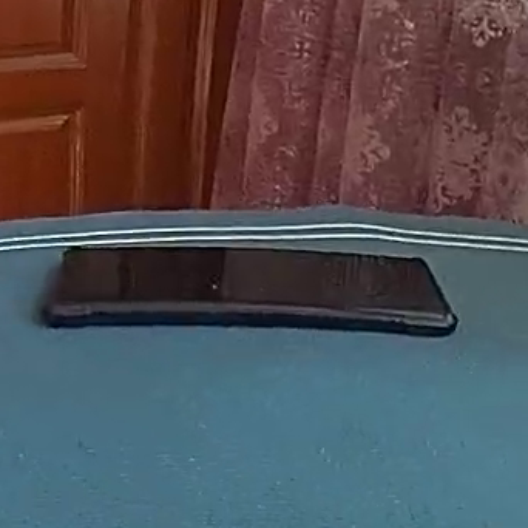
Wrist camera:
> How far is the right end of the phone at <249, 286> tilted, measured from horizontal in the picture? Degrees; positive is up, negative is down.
-1
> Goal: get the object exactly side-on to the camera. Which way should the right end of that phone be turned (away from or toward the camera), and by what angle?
turn it 5 degrees toward the camera
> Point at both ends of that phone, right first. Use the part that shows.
<458, 297> and <41, 289>
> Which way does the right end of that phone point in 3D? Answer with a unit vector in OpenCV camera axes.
x=0.99, y=0.04, z=0.10
